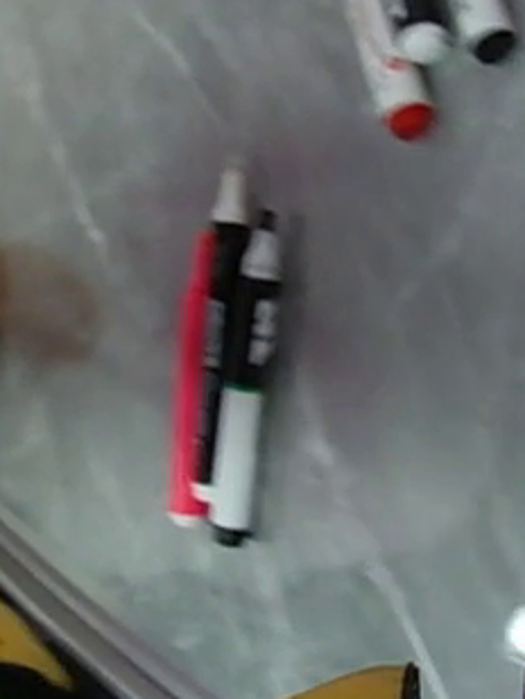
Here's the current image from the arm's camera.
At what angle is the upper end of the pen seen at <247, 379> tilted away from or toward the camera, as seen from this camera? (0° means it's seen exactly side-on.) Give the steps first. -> Ends: upper <271, 211>; lower <228, 546>
Axis, lower to upper (right, down, forward): x=0.14, y=-0.99, z=-0.09
Result: Toward the camera by 7°.
